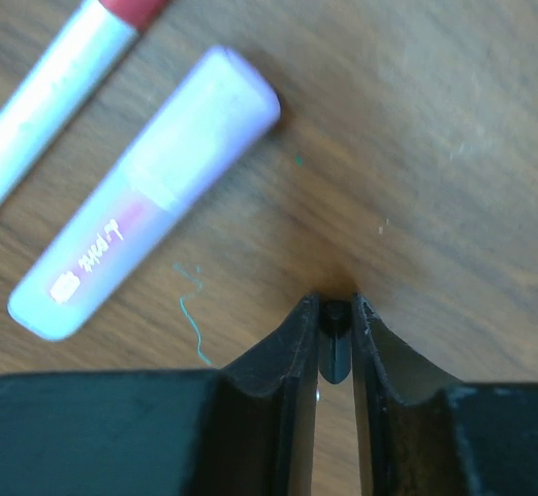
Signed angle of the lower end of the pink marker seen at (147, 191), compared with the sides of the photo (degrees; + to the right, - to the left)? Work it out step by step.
Ends: lower (31, 331); upper (252, 67)
Result: -40
